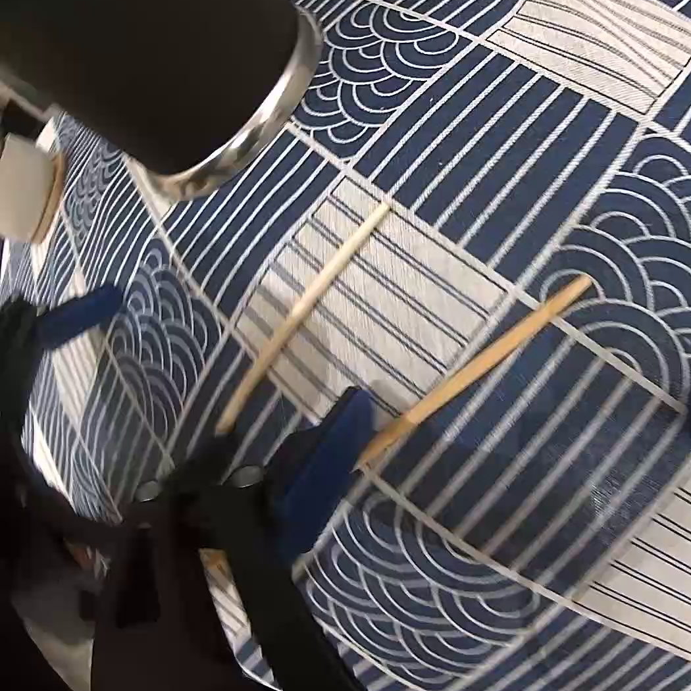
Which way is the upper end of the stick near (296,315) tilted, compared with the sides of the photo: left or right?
Right.

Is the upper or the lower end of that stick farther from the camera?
Lower.

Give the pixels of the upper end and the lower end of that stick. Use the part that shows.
(388,204) and (217,434)

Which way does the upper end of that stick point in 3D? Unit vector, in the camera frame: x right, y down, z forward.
(0.61, -0.75, -0.26)

